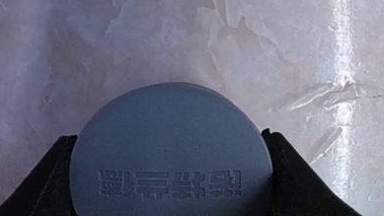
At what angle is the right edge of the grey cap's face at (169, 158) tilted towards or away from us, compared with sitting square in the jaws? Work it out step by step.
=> Normal (right, down, forward): [0.03, 0.01, -1.00]
Line between the fingertips: [1.00, -0.03, 0.06]
Result: 2 degrees towards
